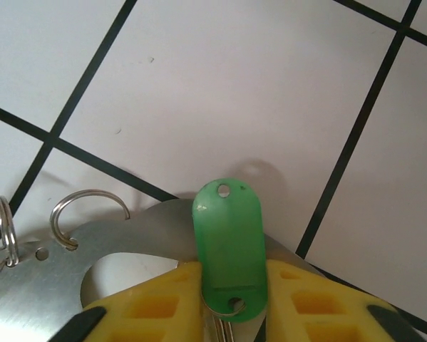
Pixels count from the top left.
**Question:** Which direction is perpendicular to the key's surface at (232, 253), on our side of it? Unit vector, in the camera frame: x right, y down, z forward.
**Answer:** [-0.06, 0.01, -1.00]

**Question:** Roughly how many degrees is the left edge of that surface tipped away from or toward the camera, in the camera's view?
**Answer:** 0 degrees

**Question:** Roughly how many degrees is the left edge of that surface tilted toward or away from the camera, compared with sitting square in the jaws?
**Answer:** 0 degrees

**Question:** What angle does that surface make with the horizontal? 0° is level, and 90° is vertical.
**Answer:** 6 degrees

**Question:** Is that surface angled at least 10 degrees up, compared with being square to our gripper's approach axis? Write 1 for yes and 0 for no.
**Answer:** 1

